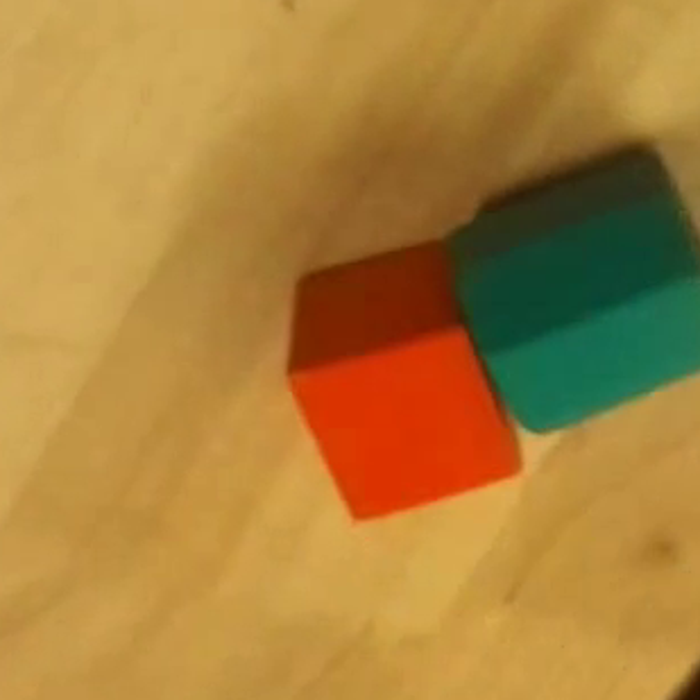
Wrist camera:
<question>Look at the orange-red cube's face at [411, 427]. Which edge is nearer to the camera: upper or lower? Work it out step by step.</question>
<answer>Normal (right, down, forward): (-0.01, 0.53, -0.85)
Result: upper</answer>
